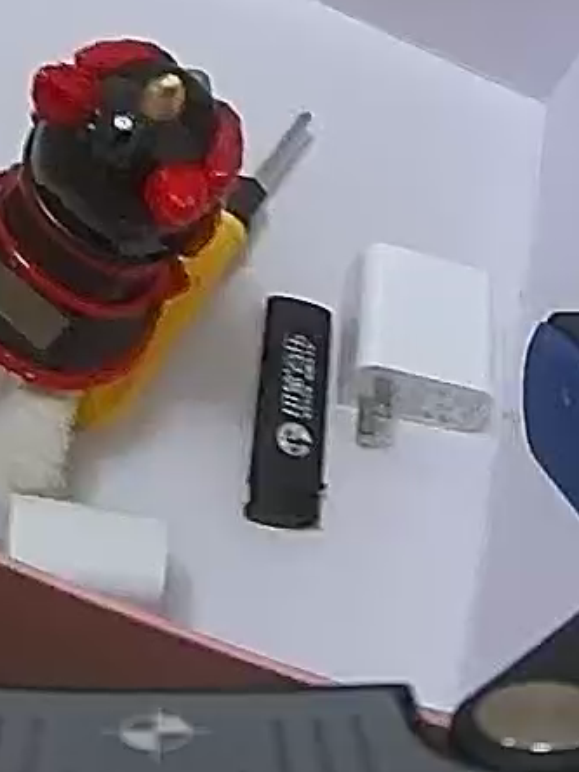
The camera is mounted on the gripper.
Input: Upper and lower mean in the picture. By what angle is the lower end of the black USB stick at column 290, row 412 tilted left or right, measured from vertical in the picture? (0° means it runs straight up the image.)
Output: 4° left.
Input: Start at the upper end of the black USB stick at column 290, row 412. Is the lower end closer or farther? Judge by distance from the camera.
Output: Closer.
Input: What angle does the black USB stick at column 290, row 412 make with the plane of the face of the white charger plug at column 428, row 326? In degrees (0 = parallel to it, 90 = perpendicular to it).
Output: 1°.
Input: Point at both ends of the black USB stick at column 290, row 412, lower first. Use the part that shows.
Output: column 281, row 527 and column 299, row 297
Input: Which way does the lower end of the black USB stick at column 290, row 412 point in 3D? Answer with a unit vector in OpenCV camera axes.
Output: x=-0.06, y=0.86, z=-0.50
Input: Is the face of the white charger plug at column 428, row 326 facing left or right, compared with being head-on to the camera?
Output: Right.
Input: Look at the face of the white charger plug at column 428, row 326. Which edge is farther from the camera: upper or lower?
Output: The upper edge.
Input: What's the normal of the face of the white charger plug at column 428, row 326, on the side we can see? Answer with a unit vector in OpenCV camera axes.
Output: x=0.36, y=-0.43, z=-0.83
